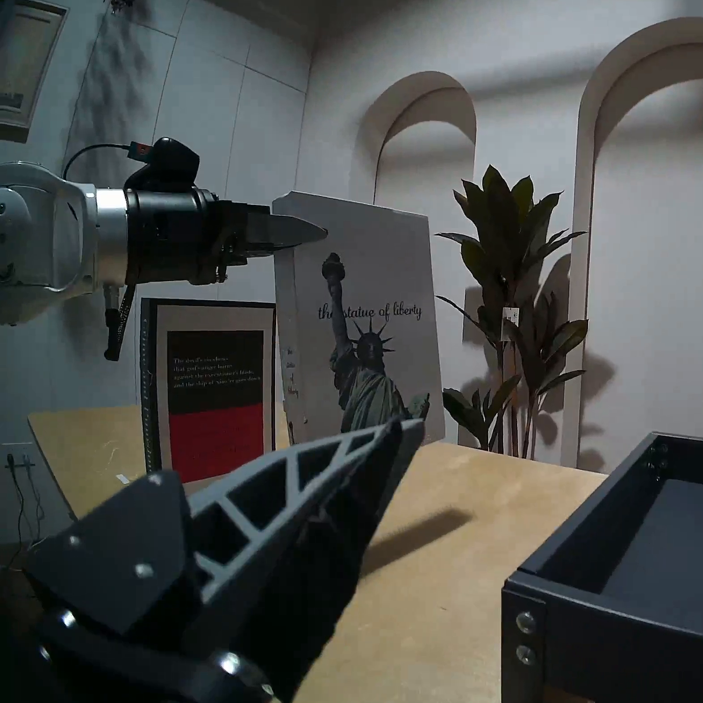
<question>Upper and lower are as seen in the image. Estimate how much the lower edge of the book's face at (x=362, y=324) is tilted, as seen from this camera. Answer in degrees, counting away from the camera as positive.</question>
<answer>-3</answer>
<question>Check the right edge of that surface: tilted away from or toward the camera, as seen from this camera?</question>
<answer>Away from the camera.</answer>
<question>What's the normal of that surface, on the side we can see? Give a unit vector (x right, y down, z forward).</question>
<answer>[0.55, 0.00, -0.83]</answer>
